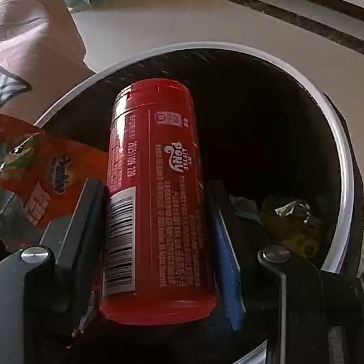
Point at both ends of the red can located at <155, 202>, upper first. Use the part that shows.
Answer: <149, 79> and <161, 324>
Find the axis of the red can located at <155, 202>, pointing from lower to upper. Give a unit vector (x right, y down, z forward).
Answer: [-0.09, -0.89, 0.45]
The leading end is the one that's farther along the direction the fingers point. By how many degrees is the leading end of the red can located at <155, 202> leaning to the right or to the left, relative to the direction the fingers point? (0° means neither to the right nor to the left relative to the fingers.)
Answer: 3 degrees to the left
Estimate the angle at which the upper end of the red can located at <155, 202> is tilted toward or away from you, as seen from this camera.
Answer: 27 degrees away from me
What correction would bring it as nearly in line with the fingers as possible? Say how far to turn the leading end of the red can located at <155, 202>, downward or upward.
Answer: Turn it 34 degrees downward
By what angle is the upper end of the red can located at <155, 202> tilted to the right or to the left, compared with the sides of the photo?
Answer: 3 degrees to the left
